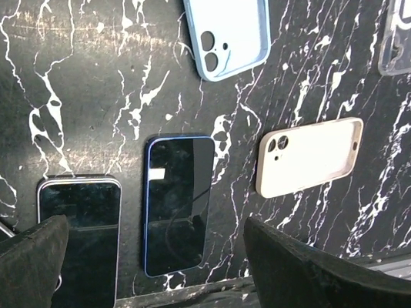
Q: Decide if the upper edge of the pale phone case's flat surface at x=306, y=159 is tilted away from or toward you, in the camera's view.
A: toward
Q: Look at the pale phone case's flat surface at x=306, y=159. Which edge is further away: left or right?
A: right
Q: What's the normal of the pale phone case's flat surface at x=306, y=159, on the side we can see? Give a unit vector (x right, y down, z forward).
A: x=0.52, y=0.27, z=-0.81
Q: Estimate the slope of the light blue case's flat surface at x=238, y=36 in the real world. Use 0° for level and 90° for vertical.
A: 3°
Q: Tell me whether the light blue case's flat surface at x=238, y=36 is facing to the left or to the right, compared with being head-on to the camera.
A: right
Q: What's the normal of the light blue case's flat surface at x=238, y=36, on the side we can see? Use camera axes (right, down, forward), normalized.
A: x=0.50, y=0.31, z=-0.81
